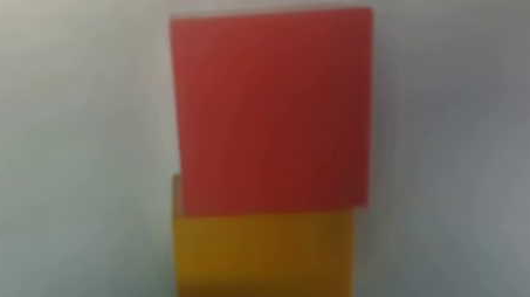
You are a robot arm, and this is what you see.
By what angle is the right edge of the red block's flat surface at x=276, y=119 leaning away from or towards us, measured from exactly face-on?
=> Away by 9 degrees.
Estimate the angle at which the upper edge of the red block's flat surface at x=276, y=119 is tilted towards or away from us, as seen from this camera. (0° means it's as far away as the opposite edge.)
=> Towards by 4 degrees.
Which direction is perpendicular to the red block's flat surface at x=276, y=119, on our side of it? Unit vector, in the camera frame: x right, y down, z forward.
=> [0.13, 0.11, -0.98]
